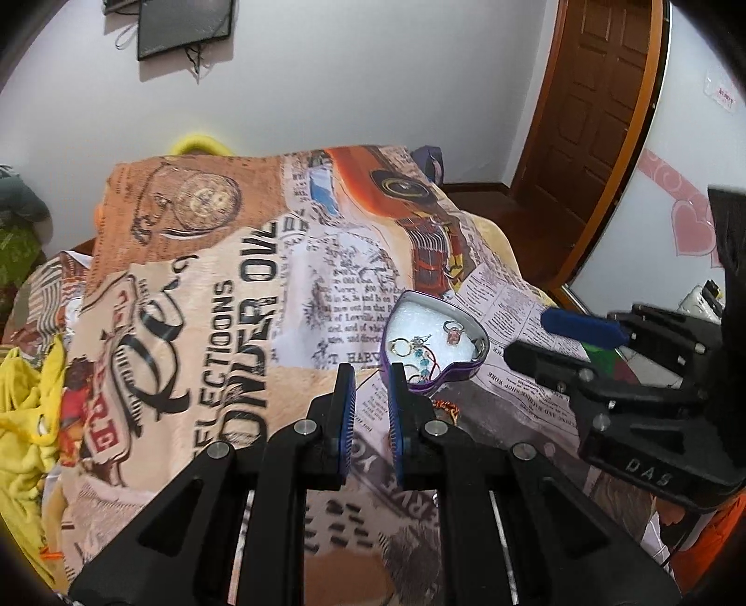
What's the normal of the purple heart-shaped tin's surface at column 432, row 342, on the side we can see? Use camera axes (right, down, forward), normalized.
(0.06, -0.64, -0.76)

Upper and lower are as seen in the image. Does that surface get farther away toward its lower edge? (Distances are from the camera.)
no

